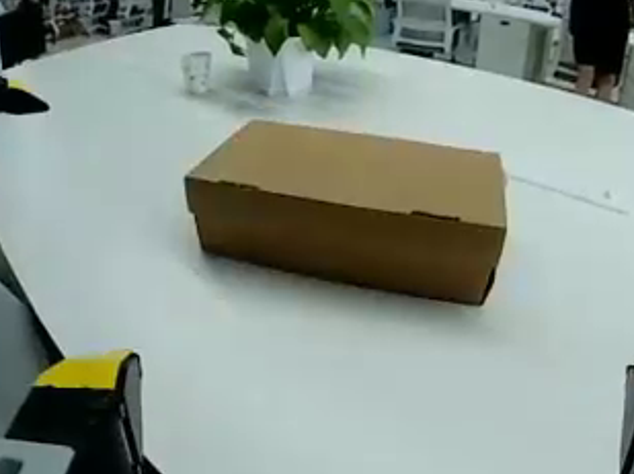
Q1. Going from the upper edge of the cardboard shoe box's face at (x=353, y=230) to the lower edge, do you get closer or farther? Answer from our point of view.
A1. farther

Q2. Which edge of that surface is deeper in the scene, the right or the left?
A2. the left edge

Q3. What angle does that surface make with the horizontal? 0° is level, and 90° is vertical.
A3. 88 degrees

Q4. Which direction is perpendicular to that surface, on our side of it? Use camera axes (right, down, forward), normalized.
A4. x=-0.32, y=0.59, z=-0.75

